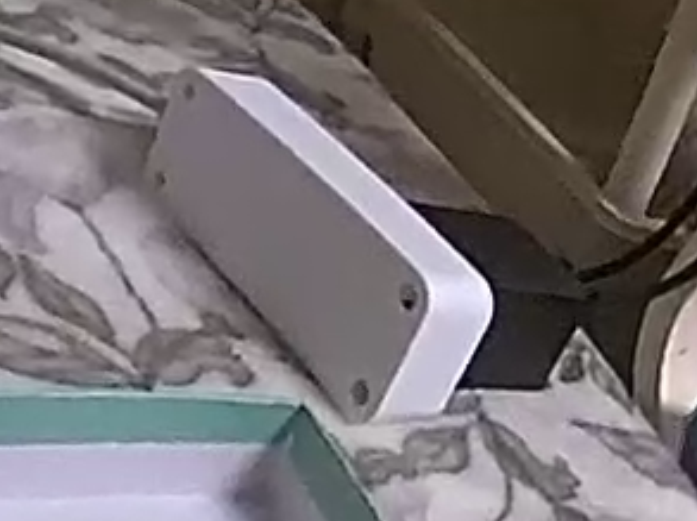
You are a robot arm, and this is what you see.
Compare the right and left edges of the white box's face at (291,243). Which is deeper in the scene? Left
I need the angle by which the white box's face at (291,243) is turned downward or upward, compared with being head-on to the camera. 2° up
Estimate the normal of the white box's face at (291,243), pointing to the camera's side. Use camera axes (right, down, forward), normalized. x=-0.69, y=-0.02, z=-0.73
